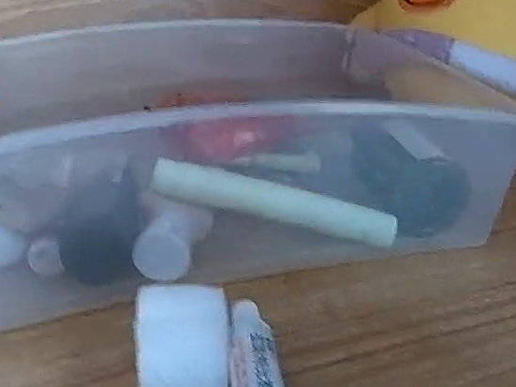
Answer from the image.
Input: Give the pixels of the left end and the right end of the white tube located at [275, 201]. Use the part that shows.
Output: [153, 173] and [396, 236]
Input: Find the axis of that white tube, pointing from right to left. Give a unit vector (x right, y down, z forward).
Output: (-0.80, -0.21, -0.56)
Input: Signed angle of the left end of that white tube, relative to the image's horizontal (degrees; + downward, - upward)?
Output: -15
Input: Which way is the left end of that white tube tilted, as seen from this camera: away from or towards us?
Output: Towards.
